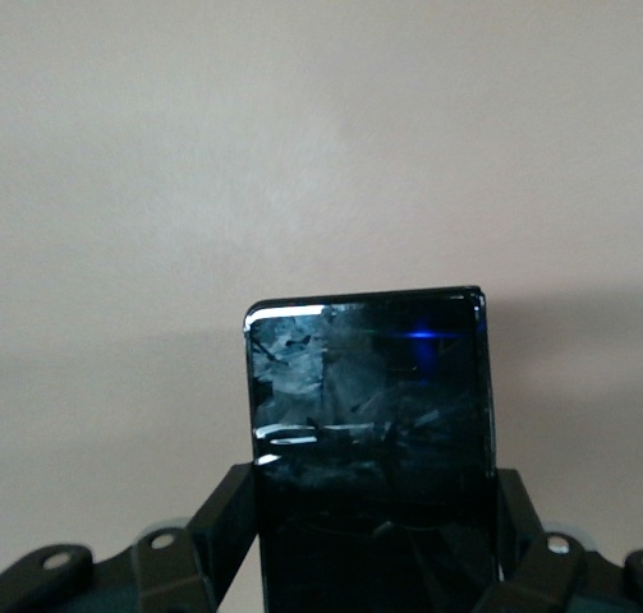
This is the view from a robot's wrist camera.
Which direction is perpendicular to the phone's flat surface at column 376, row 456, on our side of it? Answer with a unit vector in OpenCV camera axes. (-0.22, 0.01, -0.98)
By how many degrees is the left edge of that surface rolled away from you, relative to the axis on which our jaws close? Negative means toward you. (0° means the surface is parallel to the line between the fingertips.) 3
